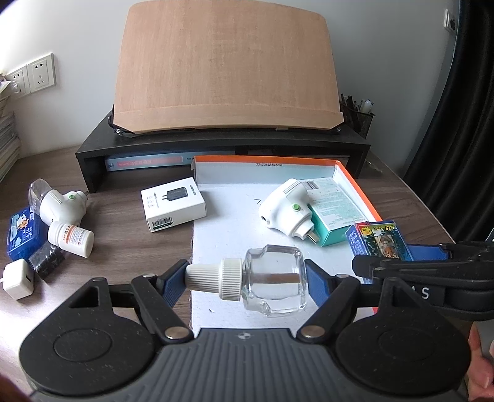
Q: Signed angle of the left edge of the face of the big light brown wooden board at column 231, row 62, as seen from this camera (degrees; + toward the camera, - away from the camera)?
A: 10
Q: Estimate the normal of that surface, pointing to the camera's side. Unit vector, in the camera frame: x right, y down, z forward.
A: (0.22, 0.11, -0.97)
